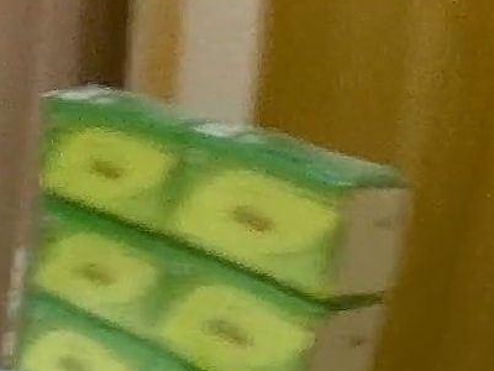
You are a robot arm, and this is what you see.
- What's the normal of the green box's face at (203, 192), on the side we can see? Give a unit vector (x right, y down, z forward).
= x=-0.55, y=0.01, z=-0.83
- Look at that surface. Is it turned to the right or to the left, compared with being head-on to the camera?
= To the left.
